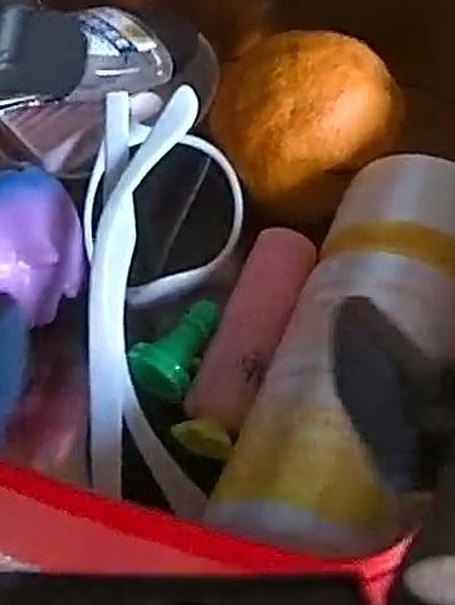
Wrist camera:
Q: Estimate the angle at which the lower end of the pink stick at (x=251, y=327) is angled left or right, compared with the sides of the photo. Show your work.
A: Ends: lower (x=207, y=423); upper (x=293, y=230)
Result: Left by 24°.
